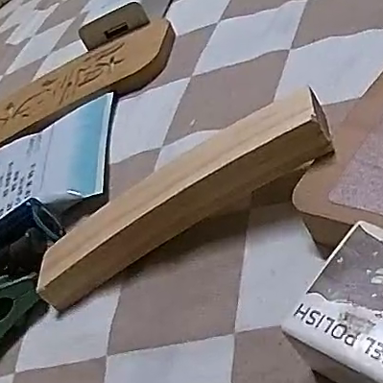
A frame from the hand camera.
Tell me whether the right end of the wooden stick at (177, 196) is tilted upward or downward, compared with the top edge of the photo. Upward.
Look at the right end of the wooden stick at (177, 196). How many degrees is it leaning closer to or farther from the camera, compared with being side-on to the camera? 24 deg closer to the camera.
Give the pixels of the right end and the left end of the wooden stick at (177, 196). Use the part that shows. (324, 114) and (40, 294)
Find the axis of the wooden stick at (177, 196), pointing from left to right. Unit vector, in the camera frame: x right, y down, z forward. [0.81, -0.46, -0.36]
